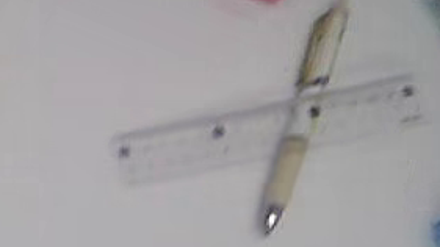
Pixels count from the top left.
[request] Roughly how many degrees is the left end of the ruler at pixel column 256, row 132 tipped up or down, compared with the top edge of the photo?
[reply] 12 degrees down
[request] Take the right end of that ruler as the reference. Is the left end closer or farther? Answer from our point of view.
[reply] closer
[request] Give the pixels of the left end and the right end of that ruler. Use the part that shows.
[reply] column 115, row 163 and column 420, row 97
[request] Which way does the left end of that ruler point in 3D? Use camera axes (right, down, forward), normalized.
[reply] x=-0.87, y=0.17, z=-0.47
